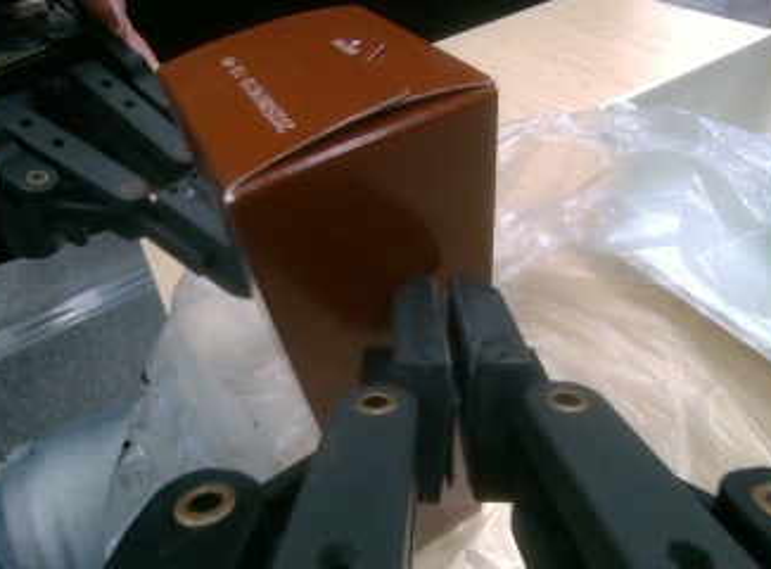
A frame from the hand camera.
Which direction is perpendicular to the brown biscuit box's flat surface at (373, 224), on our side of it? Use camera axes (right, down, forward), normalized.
(0.42, 0.62, -0.67)
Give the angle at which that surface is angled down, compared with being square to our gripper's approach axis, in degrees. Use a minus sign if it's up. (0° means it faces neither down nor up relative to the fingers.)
25
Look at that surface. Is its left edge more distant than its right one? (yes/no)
No.
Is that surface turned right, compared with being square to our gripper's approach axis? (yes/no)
Yes.
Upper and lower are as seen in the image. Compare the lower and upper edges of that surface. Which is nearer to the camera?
The upper edge.
